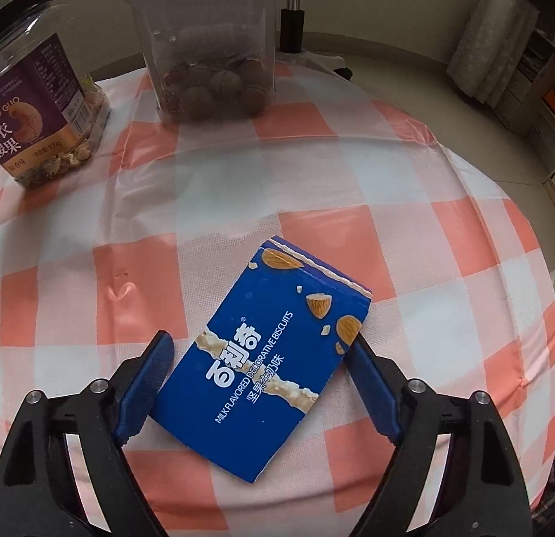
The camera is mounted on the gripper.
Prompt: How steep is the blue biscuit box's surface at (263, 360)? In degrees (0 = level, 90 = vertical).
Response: 2°

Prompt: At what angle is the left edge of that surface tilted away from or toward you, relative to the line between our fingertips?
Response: 2° away from me

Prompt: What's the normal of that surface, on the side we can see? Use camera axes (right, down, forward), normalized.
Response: [0.04, -0.34, -0.94]

